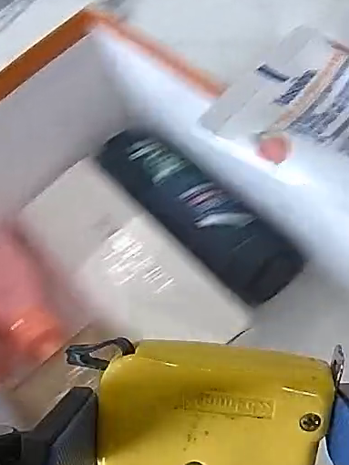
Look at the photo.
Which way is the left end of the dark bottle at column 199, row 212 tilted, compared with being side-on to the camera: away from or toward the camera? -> away from the camera
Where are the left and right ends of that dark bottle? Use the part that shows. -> column 112, row 134 and column 286, row 289
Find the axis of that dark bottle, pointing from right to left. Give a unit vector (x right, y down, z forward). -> (-0.61, -0.57, 0.55)
